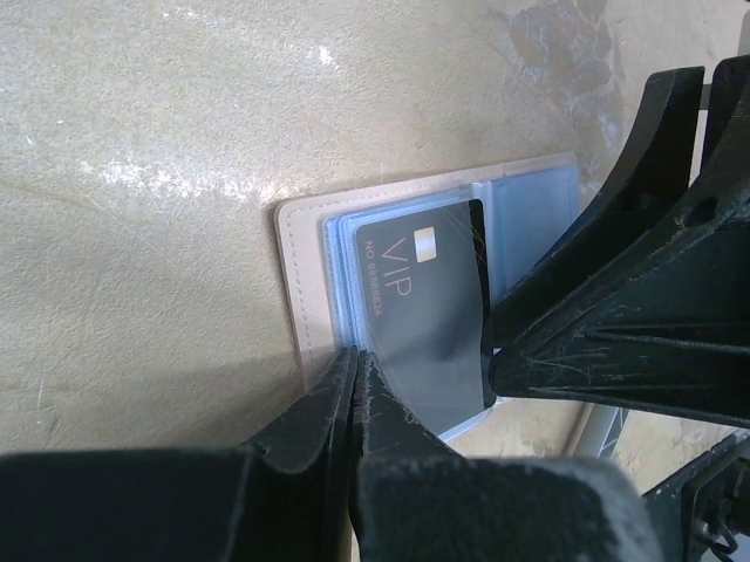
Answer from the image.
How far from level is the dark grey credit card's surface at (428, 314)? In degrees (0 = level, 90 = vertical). 3 degrees
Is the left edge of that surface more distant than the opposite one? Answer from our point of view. no
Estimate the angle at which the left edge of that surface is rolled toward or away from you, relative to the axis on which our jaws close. 35 degrees toward
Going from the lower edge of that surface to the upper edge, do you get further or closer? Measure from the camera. closer
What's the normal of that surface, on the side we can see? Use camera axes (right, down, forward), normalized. (0.57, 0.08, -0.82)
